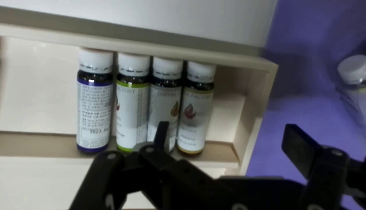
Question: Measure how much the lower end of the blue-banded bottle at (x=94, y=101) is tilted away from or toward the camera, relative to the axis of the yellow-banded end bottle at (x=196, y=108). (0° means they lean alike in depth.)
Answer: 4 degrees toward the camera.

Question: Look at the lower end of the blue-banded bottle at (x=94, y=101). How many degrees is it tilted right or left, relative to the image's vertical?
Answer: 3 degrees left.

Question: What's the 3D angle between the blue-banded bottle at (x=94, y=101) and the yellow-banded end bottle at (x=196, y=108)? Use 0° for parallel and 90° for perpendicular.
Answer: 6 degrees.

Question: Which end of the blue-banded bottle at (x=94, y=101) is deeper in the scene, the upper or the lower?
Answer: The lower end.

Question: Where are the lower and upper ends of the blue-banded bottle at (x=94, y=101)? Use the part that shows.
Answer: (x=91, y=153) and (x=97, y=49)

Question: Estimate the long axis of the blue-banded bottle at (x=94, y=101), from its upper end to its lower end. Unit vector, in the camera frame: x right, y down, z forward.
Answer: [-0.17, 0.94, 0.28]

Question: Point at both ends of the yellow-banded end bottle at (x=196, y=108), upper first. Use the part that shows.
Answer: (x=203, y=62) and (x=189, y=154)

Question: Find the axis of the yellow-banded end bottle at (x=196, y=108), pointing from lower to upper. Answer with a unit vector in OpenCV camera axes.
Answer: [0.12, -0.92, -0.37]

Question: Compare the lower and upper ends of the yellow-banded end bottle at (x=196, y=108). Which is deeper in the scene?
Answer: The lower end.

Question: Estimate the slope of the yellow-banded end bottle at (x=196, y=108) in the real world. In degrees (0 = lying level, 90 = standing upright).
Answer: 0 degrees.

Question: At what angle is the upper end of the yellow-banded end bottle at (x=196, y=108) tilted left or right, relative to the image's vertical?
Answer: 9 degrees right.

